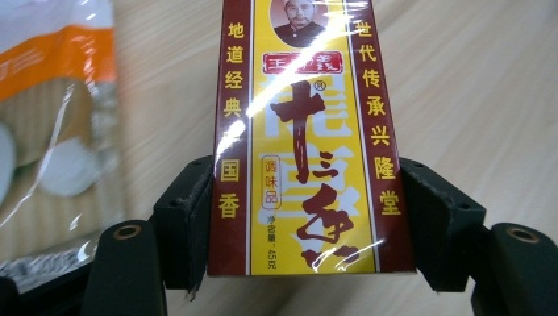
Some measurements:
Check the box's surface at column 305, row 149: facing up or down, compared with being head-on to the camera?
Up.
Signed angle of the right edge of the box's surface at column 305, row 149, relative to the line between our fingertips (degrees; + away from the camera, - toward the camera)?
-1
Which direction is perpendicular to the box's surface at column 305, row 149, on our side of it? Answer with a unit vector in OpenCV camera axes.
[-0.01, -0.36, -0.93]
